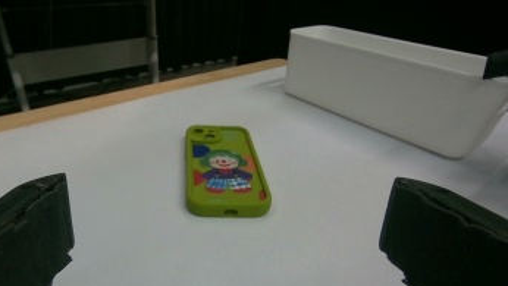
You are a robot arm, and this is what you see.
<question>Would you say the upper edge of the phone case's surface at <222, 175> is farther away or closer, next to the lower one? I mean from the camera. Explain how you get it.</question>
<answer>Normal (right, down, forward): x=0.13, y=-0.87, z=-0.48
Result: Farther away.</answer>
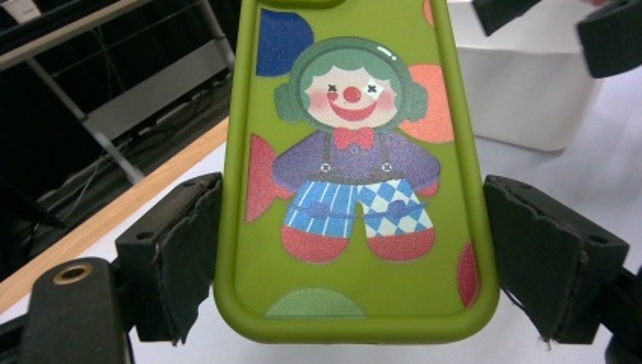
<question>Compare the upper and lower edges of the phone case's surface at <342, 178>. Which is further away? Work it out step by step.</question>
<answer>Normal (right, down, forward): x=0.02, y=-0.34, z=-0.94
Result: Upper.</answer>
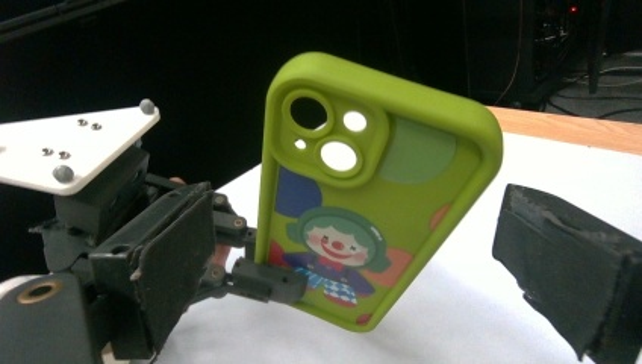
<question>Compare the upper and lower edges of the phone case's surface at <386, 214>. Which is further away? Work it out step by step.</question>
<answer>Normal (right, down, forward): x=-0.30, y=0.66, z=-0.68
Result: Lower.</answer>
